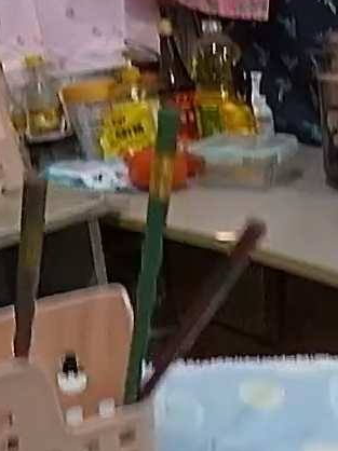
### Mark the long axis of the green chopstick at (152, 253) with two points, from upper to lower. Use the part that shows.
(169, 106) and (130, 403)

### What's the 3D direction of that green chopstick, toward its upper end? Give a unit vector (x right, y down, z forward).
(0.15, -0.95, -0.29)

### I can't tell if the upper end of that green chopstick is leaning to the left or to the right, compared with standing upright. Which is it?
Right.

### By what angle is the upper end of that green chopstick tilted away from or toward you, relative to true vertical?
0 degrees.

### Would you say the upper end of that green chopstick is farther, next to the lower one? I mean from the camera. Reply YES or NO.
NO

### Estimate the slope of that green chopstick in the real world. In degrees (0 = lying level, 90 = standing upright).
76 degrees.

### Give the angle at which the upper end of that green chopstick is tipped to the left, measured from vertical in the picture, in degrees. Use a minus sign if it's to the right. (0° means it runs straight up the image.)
-7

